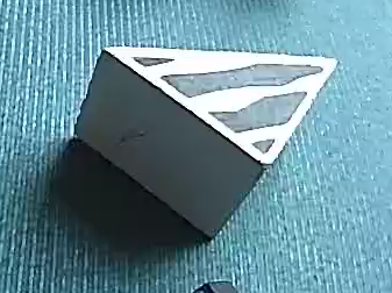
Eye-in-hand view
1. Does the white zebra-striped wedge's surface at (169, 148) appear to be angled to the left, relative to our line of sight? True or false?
True
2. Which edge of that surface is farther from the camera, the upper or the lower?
The lower edge
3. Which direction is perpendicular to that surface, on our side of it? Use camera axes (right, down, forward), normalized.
(-0.47, 0.56, -0.68)
